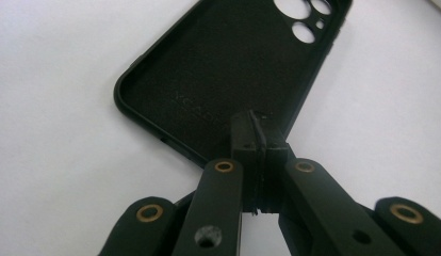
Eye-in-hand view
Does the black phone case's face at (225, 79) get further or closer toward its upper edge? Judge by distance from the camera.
further
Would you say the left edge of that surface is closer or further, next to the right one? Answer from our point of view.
closer
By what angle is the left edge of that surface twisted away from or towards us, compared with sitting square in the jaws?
16 degrees towards us
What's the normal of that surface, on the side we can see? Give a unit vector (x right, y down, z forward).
(0.26, -0.34, -0.90)
